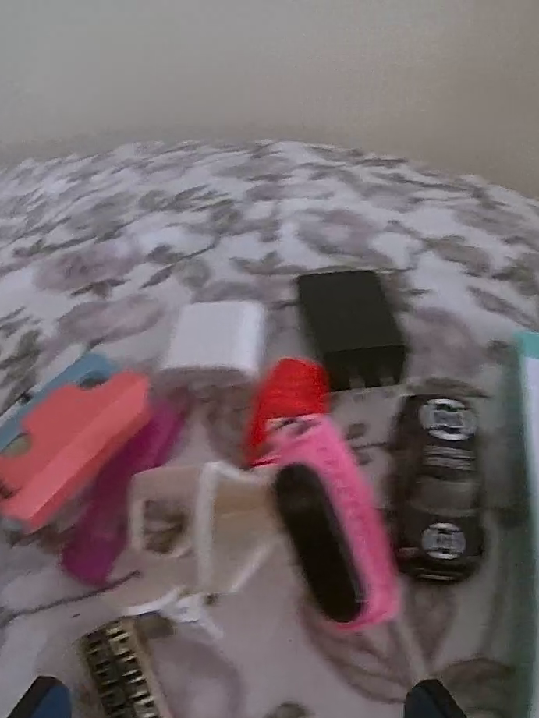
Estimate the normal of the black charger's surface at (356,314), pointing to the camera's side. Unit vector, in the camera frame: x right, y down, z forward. x=-0.05, y=-0.66, z=-0.75
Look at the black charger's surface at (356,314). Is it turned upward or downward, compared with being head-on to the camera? Up
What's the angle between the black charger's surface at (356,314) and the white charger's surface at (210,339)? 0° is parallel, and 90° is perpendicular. 4 degrees
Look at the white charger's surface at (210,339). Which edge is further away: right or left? Left
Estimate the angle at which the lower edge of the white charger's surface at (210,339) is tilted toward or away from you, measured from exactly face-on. Toward by 48 degrees
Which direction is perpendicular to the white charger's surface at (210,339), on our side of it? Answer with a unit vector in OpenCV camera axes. x=-0.08, y=-0.70, z=-0.71
